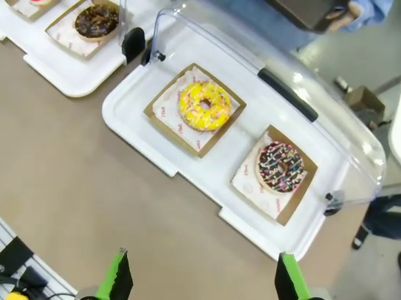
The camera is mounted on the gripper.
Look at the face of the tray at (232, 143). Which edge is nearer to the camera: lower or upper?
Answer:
the lower edge
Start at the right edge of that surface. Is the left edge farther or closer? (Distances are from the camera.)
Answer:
closer
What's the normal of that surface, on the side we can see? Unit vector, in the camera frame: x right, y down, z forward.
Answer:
(0.22, -0.28, -0.94)
